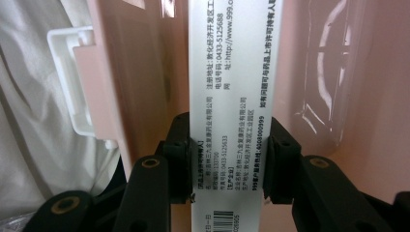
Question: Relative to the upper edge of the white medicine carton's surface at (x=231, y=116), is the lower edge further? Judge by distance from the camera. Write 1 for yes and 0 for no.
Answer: 1

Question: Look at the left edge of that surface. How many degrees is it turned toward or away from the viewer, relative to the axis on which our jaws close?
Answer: 1° away

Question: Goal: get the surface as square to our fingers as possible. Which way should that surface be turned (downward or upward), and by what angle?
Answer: 0°

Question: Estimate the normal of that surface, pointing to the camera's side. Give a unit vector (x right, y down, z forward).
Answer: [-0.02, 0.29, -0.96]

